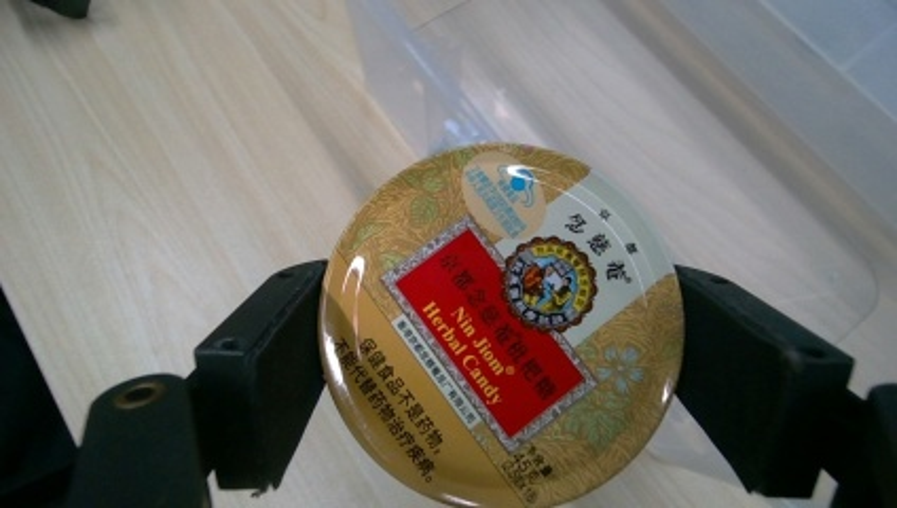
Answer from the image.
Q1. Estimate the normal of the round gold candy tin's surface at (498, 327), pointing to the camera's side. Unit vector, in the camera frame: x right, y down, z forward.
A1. [-0.01, -0.12, -0.99]

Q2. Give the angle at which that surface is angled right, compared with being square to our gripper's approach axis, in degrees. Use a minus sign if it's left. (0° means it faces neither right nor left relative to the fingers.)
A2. -1

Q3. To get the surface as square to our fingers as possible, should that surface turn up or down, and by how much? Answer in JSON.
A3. {"turn": "down", "degrees": 25}

